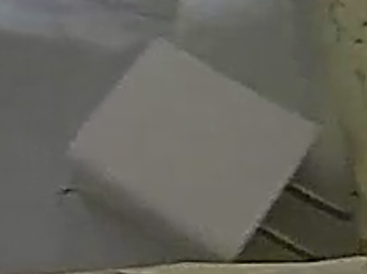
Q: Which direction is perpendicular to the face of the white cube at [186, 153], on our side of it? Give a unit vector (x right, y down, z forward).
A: (-0.02, -0.36, -0.93)
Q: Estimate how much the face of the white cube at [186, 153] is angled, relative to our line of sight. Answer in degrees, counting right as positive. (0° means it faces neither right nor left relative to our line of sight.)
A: -1
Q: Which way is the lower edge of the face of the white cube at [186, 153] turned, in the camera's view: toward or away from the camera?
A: Toward
